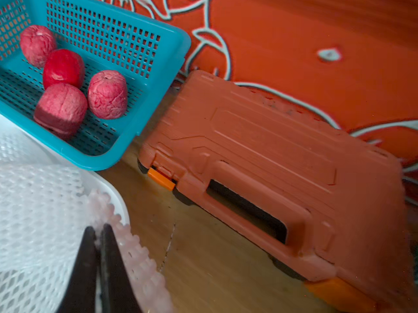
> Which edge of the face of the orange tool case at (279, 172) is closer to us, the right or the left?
left
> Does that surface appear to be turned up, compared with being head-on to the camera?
yes
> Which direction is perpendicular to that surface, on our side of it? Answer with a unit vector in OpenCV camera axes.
x=0.36, y=-0.49, z=-0.79
